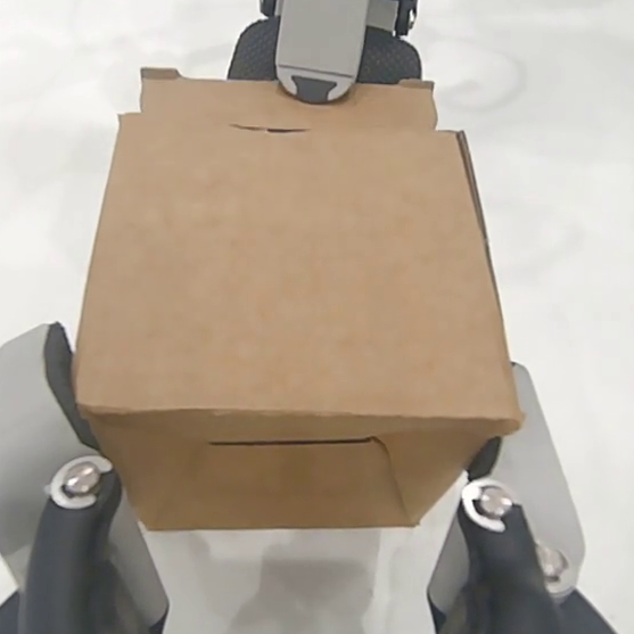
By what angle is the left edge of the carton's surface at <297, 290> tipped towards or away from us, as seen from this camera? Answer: towards by 3°
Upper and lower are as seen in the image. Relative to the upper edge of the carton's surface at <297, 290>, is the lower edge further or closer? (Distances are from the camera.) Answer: closer
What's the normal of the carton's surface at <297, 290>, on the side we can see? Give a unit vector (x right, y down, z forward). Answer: x=0.08, y=-0.59, z=-0.80
